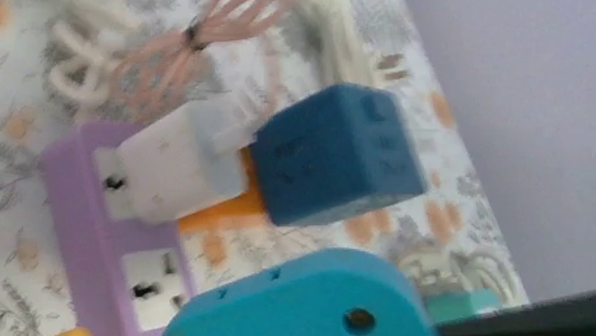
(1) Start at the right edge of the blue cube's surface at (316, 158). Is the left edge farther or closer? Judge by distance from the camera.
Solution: Farther.
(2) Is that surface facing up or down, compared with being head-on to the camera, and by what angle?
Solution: 3° up.
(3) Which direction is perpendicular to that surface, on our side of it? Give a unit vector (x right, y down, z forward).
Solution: (-0.53, -0.04, -0.85)
